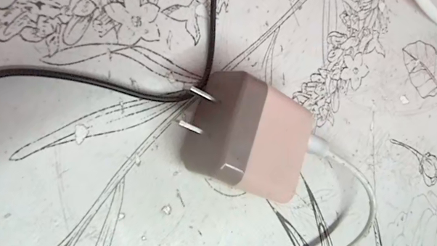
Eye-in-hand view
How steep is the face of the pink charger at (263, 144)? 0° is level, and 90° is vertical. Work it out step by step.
Normal (right, down, forward): (0.59, 0.07, -0.80)
Up: (0.55, 0.05, -0.83)
Result: 3 degrees.
